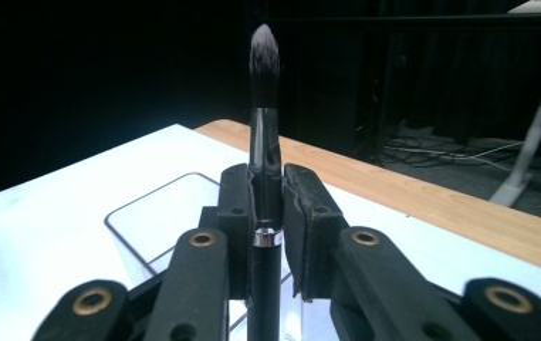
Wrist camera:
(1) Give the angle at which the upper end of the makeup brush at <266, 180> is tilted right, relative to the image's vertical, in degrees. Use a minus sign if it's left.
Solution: 0
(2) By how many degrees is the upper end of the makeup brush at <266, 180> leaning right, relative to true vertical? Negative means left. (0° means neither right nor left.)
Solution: 1
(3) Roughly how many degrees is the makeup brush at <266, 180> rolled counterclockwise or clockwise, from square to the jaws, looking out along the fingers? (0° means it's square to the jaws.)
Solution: Counterclockwise by 1 degree.
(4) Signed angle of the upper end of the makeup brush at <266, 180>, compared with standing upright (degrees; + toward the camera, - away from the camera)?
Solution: -24
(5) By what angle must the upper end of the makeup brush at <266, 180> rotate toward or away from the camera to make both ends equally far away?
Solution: Turn it away from the camera by 9 degrees.
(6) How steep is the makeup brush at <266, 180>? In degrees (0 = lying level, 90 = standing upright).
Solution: 66 degrees.
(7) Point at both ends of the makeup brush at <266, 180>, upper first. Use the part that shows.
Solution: <266, 24> and <266, 340>
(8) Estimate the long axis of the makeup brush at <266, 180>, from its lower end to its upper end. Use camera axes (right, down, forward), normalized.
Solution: x=0.00, y=-1.00, z=-0.10
